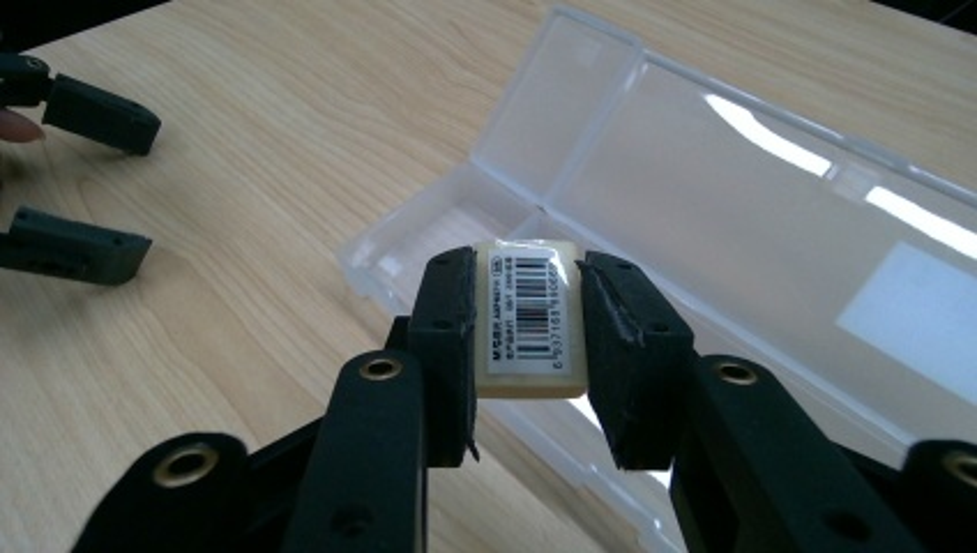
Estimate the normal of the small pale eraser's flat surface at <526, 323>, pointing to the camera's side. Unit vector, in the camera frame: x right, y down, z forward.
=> (0.06, -0.50, -0.87)
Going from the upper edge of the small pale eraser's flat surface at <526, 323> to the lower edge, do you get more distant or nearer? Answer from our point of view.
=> nearer
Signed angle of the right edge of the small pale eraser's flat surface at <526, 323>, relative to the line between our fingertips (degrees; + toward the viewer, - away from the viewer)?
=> -3
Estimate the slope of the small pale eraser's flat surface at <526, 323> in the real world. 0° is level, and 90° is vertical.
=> 7 degrees
